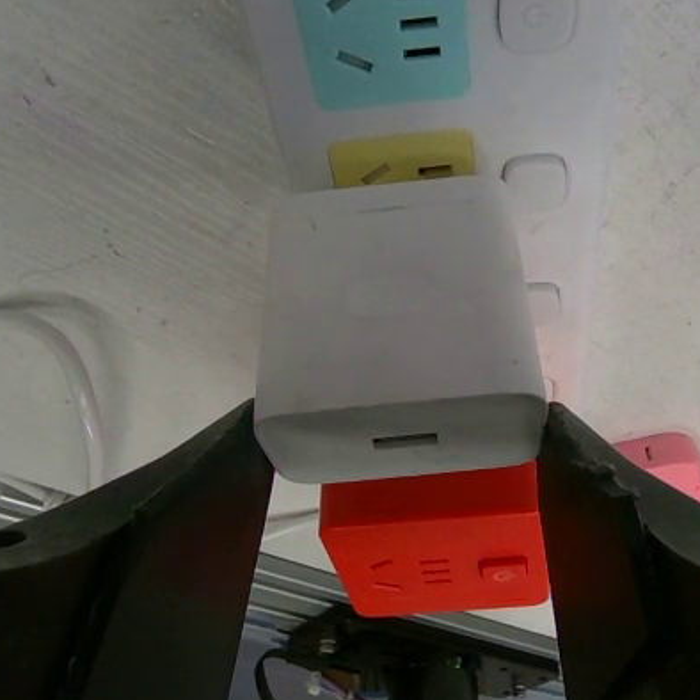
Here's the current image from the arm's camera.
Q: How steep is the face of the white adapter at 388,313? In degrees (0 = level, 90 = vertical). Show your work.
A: Normal (right, down, forward): (-0.20, -0.51, -0.83)
Up: (-0.04, 0.75, -0.66)
Result: 80 degrees
